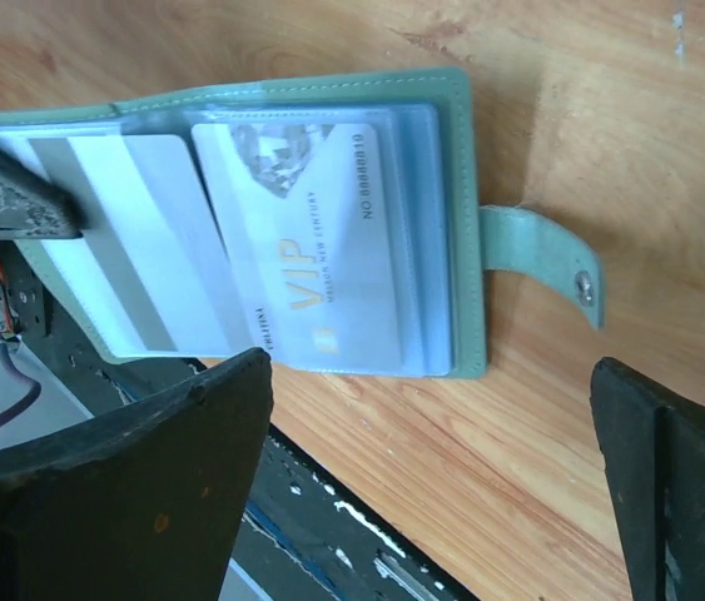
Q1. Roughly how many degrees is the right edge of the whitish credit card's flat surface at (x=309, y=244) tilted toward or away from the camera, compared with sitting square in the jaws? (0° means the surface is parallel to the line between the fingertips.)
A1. 7° toward the camera

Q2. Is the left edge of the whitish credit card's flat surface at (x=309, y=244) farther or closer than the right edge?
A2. farther

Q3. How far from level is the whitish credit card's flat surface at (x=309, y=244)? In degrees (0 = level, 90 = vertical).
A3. 29°

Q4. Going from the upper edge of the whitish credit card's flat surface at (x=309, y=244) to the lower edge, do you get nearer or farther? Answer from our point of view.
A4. farther

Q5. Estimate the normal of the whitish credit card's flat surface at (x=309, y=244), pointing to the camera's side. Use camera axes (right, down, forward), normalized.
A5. (-0.27, 0.56, -0.78)

